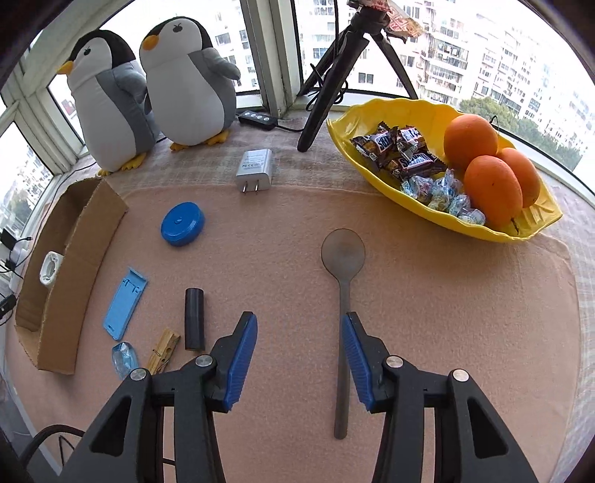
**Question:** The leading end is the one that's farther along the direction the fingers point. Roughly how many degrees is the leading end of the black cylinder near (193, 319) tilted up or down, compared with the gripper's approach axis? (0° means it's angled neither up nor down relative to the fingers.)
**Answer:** 49° up

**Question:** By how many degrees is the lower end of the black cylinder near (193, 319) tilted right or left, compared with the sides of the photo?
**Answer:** 1° right

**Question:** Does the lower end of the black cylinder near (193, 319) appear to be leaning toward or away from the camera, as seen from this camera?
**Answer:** Toward

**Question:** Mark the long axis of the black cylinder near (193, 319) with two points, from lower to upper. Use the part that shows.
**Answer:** (195, 351) and (193, 287)

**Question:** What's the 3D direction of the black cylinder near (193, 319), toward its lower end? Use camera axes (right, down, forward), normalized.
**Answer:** (0.15, 0.86, -0.49)

